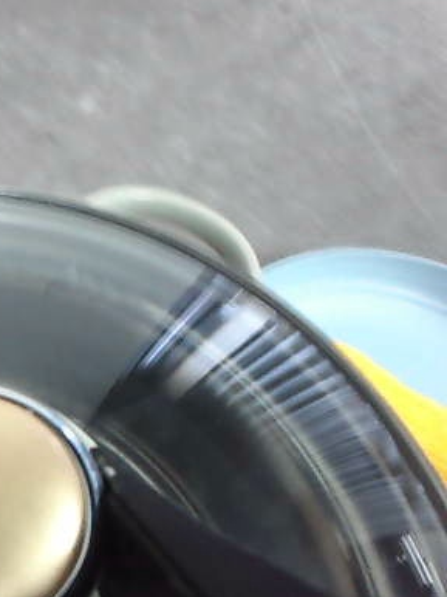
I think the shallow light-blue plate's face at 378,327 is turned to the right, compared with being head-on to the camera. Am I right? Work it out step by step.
Normal (right, down, forward): [0.32, -0.52, -0.79]
Result: yes

